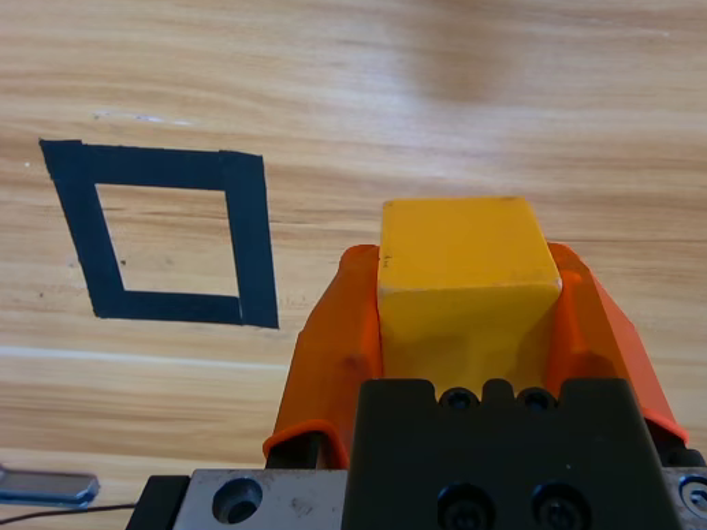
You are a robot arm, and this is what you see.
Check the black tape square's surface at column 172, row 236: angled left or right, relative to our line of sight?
Left.

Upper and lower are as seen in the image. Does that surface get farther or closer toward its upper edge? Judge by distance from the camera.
Closer.

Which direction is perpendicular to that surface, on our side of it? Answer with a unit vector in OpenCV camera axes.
x=-0.15, y=0.55, z=-0.82

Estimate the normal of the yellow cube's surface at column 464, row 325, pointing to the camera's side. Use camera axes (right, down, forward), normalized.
x=-0.10, y=0.57, z=-0.82

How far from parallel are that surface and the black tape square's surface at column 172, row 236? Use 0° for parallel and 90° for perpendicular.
3 degrees.

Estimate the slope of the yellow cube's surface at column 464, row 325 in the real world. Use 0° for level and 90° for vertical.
3 degrees.

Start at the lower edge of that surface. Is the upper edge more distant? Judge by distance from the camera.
No.

